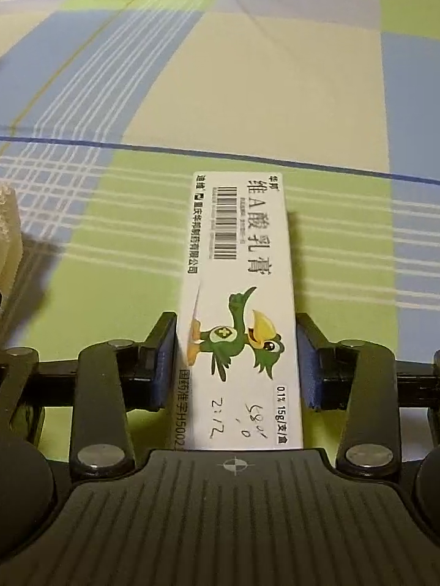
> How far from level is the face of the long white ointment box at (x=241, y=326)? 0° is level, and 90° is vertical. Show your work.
Normal (right, down, forward): (-0.04, -0.54, -0.84)
Up: (-0.04, -0.51, -0.86)
Result: 2 degrees
